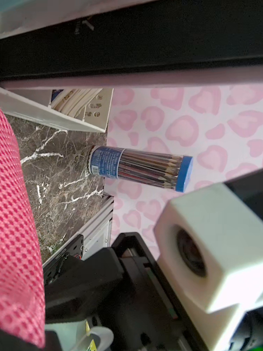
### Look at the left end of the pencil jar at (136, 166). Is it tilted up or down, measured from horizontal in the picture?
Up

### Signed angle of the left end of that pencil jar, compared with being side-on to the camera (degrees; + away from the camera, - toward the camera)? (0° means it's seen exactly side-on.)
15

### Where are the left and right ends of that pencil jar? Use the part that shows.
(88, 158) and (190, 175)

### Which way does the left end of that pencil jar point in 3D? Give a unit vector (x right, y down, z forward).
(-0.95, -0.20, 0.25)

